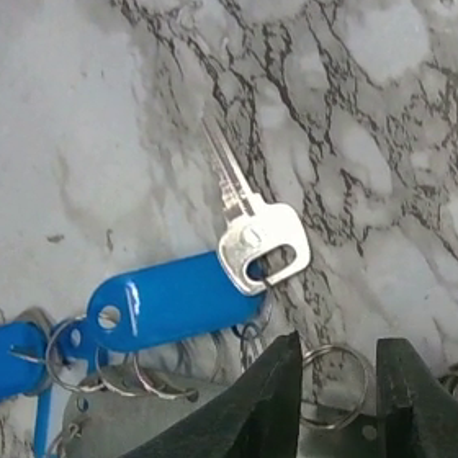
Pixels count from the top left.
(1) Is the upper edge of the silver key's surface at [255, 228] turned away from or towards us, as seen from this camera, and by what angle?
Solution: 13° away
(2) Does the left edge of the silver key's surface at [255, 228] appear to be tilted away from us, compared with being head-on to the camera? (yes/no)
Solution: yes
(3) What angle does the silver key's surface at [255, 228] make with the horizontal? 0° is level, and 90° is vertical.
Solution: 11°
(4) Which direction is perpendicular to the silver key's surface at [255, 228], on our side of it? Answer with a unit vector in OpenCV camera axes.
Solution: [-0.35, -0.20, -0.91]
